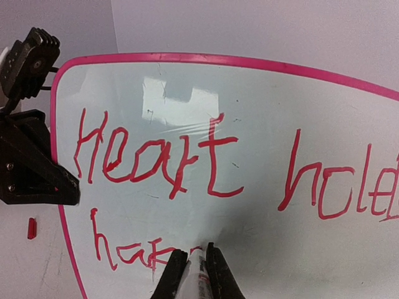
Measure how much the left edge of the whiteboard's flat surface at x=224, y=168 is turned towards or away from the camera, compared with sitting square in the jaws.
Away by 11 degrees.

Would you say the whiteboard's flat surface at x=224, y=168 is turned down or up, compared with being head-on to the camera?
Down.

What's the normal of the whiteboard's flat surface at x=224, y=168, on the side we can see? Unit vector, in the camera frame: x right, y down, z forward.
(-0.16, 0.20, -0.97)

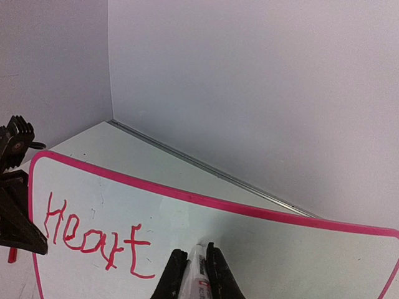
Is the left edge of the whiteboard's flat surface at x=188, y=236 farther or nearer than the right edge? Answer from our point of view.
Farther.

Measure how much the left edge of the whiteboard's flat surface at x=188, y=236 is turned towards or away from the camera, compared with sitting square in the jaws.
Away by 10 degrees.

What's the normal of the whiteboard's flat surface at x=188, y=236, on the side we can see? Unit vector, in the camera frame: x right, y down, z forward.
(-0.15, 0.03, -0.99)

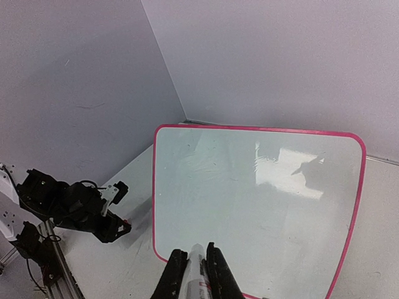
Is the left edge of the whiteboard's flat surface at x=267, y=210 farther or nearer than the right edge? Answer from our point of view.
Farther.

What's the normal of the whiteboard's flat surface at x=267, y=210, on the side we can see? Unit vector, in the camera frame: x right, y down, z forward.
(-0.55, 0.05, -0.83)

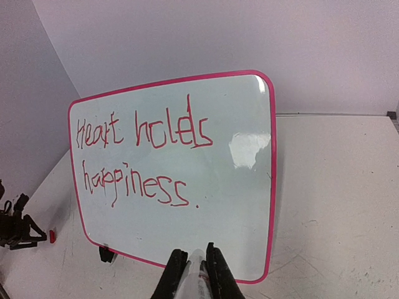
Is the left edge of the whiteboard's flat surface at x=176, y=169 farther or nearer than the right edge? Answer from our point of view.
Farther.

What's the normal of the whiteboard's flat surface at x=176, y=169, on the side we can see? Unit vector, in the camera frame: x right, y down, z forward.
(-0.36, 0.12, -0.93)

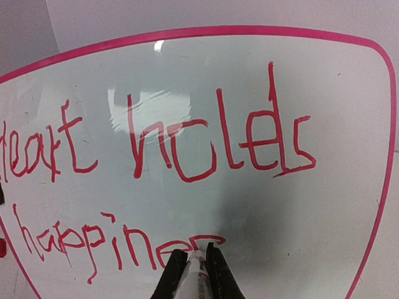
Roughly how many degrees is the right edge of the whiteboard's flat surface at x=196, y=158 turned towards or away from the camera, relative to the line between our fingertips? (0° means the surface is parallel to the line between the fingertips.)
Towards by 3 degrees.

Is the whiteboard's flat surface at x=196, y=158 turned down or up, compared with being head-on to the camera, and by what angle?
Down by 14 degrees.

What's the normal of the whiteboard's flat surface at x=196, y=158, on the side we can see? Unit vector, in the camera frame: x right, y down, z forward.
(-0.04, 0.20, -0.98)

